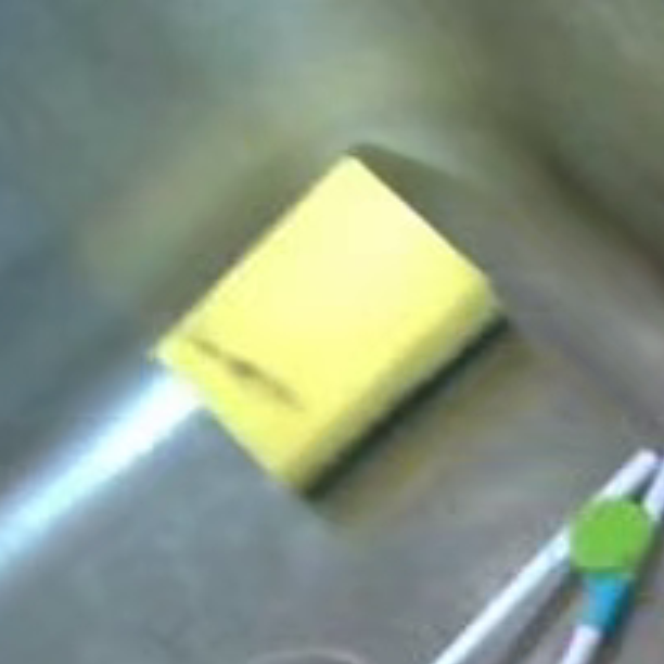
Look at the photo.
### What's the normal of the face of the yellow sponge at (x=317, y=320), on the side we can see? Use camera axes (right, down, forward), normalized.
x=-0.32, y=-0.35, z=-0.88

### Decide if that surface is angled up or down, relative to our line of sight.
Up

